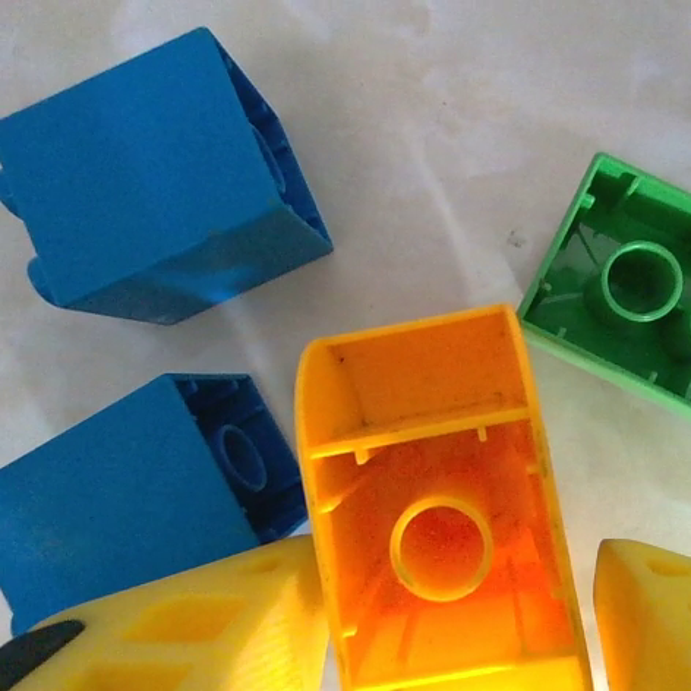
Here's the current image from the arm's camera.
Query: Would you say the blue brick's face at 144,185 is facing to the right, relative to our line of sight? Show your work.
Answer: Normal (right, down, forward): x=-0.24, y=-0.07, z=-0.97
Result: No.
